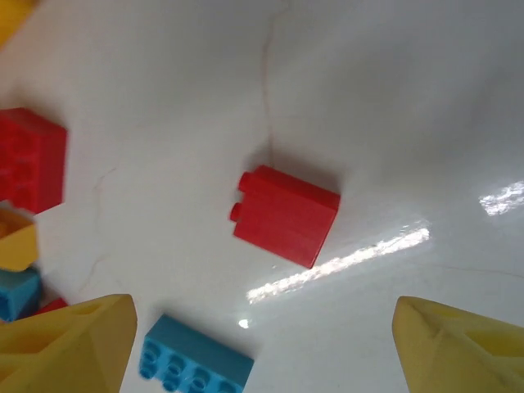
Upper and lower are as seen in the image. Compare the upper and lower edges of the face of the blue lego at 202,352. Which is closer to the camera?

the lower edge

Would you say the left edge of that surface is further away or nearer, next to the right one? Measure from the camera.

nearer

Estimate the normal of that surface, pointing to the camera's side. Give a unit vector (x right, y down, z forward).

x=0.28, y=-0.82, z=-0.50

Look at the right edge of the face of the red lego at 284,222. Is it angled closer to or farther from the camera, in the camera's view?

closer to the camera

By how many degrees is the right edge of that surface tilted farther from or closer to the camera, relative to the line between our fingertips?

closer to the camera by 17 degrees

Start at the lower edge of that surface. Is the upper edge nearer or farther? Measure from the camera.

nearer

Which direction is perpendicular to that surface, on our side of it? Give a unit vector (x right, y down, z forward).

x=-0.30, y=0.36, z=-0.88

